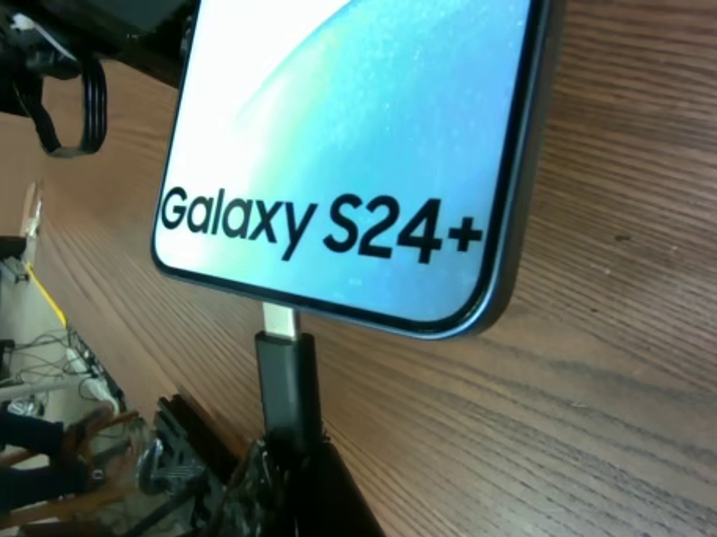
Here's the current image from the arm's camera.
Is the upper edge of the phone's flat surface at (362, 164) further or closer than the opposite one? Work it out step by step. Normal (right, down, forward): [-0.52, -0.13, -0.84]
Result: further
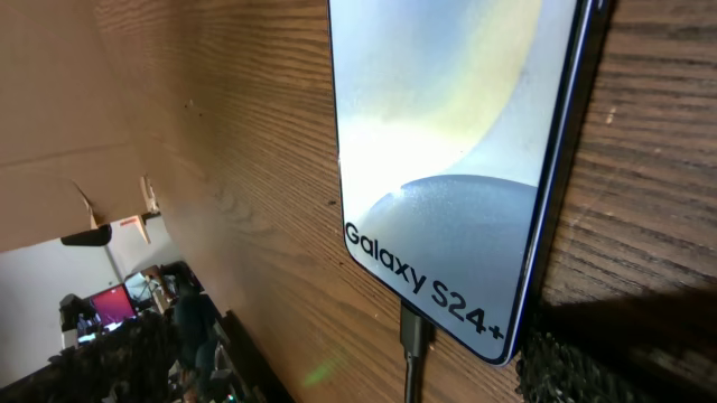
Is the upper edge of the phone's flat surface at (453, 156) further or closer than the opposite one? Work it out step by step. Normal (right, down, forward): [-0.78, 0.31, -0.55]
Result: closer
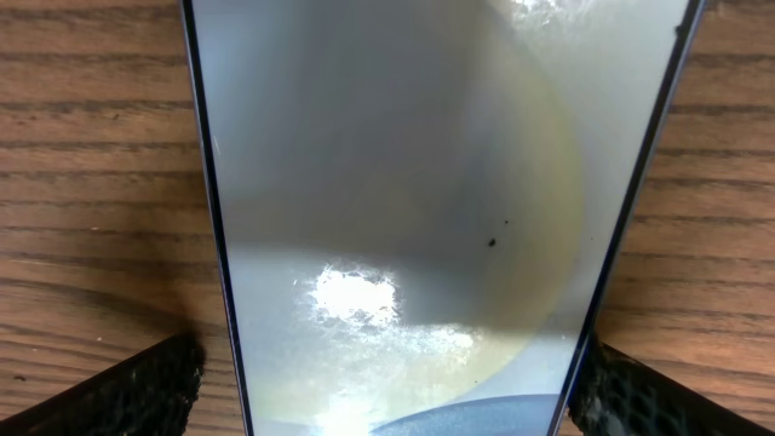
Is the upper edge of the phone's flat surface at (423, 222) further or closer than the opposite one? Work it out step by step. Normal (right, down, forward): [-0.03, 0.40, -0.92]
Result: closer
